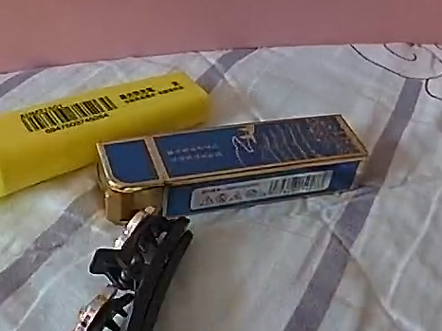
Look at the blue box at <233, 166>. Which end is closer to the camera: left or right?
Left.
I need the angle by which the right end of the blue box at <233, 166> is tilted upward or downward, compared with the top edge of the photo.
8° up.
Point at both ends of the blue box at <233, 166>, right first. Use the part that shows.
<366, 149> and <99, 186>
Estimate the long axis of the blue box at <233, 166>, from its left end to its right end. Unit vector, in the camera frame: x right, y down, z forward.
x=0.93, y=-0.14, z=0.34
